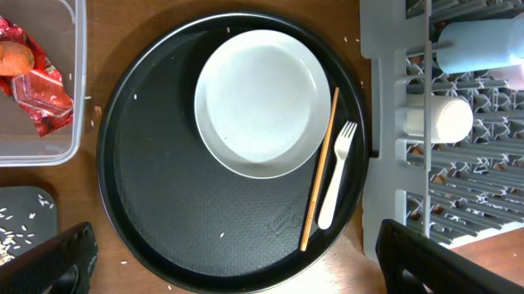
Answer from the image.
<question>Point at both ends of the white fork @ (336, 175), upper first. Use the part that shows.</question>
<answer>(349, 121) and (323, 229)</answer>
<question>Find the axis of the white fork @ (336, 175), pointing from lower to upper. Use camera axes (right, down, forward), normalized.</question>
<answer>(0.23, -0.97, -0.02)</answer>
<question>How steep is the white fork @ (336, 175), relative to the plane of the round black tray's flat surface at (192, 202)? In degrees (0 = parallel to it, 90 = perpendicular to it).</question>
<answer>0 degrees</answer>
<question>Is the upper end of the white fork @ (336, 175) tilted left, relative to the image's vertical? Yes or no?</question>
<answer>no</answer>
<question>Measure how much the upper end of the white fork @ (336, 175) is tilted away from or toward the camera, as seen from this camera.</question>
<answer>3 degrees toward the camera</answer>
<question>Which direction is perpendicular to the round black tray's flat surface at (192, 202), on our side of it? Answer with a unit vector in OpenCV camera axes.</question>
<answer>(0.38, 0.12, -0.91)</answer>
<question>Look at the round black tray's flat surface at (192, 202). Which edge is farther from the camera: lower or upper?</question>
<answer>the lower edge</answer>
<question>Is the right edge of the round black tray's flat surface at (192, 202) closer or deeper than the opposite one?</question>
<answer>deeper</answer>
